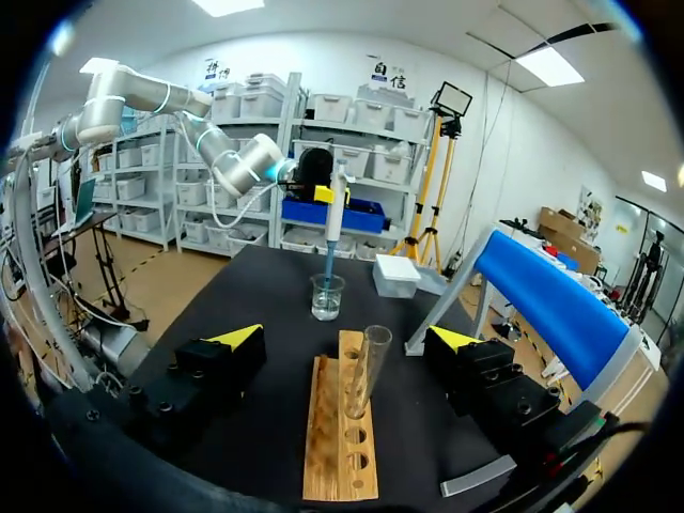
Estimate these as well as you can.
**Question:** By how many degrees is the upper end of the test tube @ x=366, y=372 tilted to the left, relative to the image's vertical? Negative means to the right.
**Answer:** -19

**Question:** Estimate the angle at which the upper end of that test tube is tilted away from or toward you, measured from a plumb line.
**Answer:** 0°.

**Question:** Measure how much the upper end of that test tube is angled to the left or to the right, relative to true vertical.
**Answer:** 1° to the left.

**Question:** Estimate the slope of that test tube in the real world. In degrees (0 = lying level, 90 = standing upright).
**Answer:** 89°.

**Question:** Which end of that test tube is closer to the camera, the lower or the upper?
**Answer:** The upper end.

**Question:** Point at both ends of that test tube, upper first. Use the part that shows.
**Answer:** x=382, y=326 and x=350, y=417

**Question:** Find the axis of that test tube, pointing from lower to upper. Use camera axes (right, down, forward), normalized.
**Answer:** (0.12, -0.90, -0.41)

